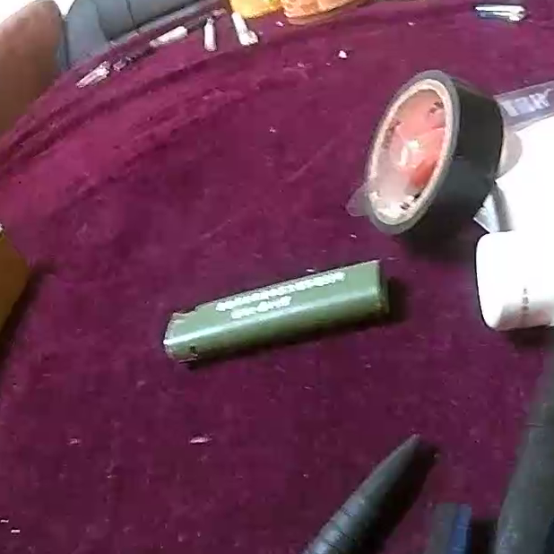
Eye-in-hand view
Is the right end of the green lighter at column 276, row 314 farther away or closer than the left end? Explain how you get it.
Ends: right column 390, row 285; left column 163, row 346
Axis, left to right (right, down, forward): (0.90, -0.24, -0.35)
Result: Closer.
